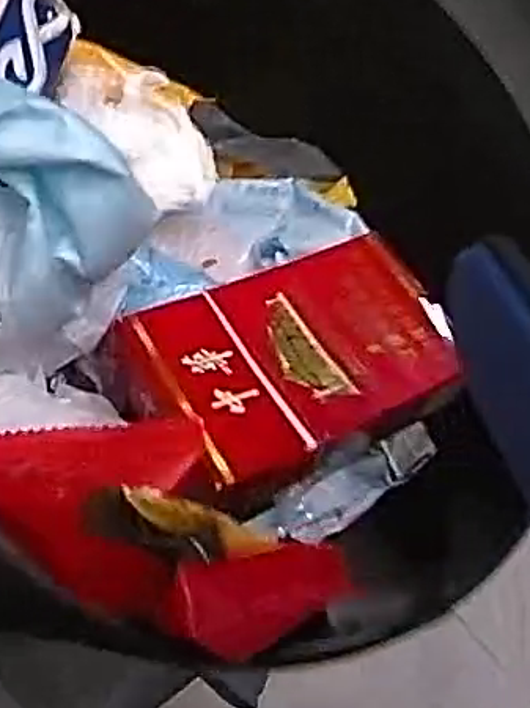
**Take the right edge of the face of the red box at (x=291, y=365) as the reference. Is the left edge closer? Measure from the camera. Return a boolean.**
True

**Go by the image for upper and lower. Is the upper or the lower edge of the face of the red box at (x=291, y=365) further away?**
The upper edge

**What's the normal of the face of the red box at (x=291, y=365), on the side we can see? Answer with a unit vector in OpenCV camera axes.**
(0.28, -0.59, -0.76)

